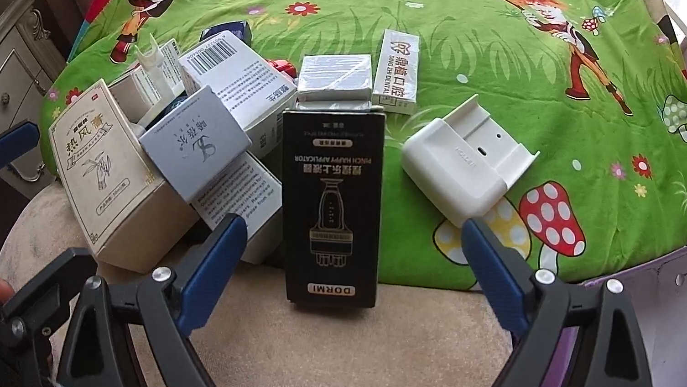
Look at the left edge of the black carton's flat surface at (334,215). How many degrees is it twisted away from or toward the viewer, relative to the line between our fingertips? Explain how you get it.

Normal (right, down, forward): [-0.08, 0.22, -0.97]
Line between the fingertips: [1.00, 0.01, -0.04]
Result: 2 degrees away

